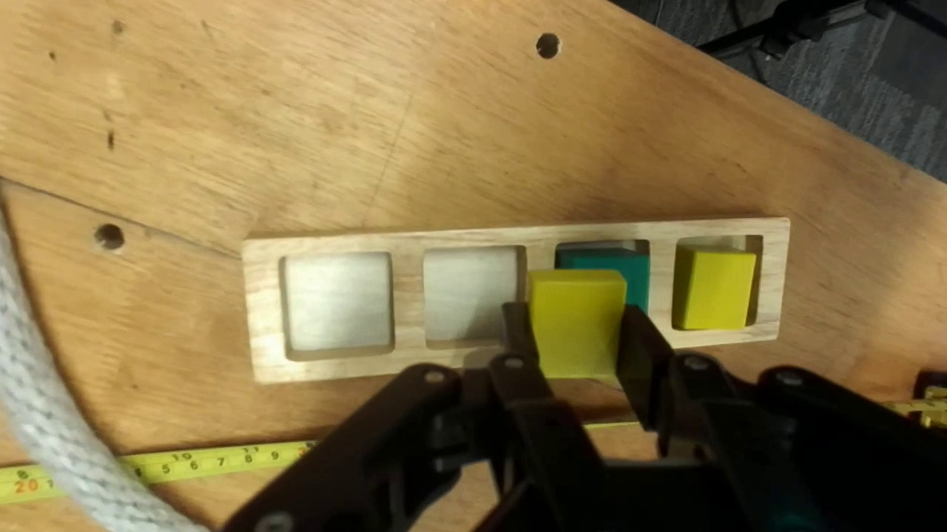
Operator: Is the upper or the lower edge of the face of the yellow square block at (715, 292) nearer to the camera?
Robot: the upper edge
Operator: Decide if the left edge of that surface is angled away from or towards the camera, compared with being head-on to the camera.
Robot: towards the camera
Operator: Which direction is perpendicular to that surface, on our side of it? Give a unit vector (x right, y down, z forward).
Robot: [0.17, 0.24, -0.96]
